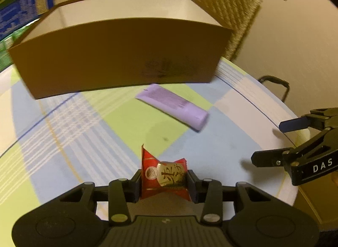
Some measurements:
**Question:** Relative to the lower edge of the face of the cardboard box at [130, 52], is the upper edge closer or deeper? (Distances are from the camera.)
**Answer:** closer

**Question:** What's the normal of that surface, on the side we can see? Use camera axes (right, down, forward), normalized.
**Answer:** (0.17, 0.85, -0.50)

